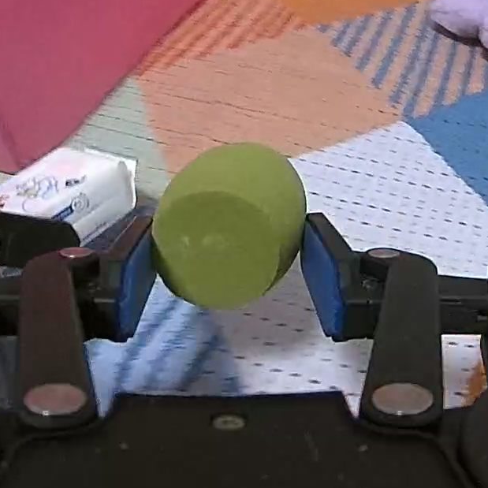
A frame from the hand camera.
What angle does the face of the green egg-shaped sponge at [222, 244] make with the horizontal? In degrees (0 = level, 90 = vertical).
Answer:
60 degrees.
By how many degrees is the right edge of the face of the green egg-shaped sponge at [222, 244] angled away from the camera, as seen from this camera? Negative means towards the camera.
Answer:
-11
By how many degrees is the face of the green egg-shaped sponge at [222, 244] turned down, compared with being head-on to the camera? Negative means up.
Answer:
18
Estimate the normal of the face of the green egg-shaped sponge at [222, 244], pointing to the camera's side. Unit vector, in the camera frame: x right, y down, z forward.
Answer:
[-0.15, 0.30, -0.94]
